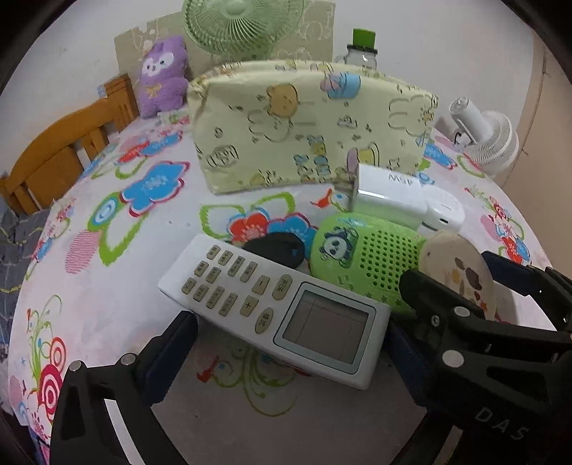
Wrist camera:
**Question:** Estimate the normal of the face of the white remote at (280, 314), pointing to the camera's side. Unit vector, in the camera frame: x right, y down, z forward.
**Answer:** [-0.04, -0.64, -0.76]

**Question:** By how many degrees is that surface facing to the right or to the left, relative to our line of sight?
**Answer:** left by 4 degrees

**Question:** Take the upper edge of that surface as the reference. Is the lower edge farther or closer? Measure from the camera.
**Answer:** closer

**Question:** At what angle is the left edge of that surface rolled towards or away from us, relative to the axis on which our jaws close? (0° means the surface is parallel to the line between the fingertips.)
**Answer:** away by 2 degrees

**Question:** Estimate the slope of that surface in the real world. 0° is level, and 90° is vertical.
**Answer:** 2 degrees

